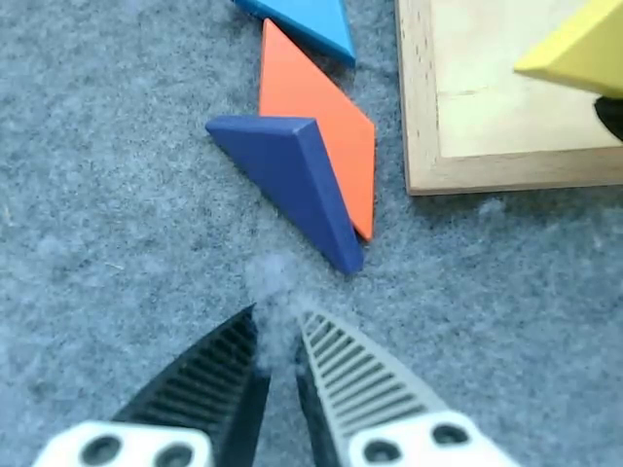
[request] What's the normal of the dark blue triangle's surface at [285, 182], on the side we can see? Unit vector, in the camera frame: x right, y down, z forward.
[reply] [-0.67, 0.59, -0.45]
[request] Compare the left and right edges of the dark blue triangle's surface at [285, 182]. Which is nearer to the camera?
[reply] right
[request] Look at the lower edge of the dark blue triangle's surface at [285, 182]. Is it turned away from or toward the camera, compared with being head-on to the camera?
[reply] away
